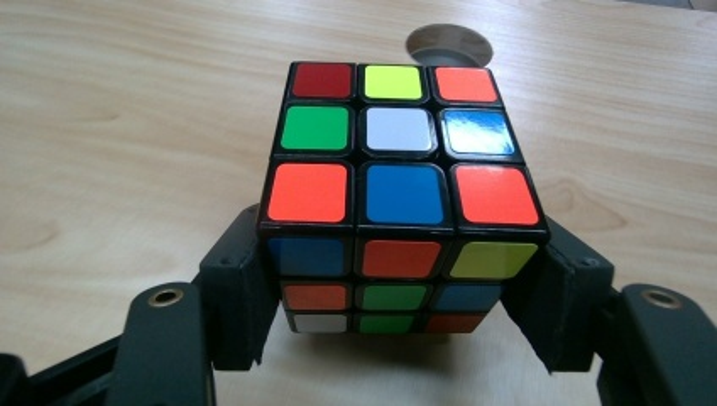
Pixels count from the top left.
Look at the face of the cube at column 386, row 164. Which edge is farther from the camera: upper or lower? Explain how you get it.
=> Normal (right, down, forward): (0.05, -0.55, -0.83)
Result: upper
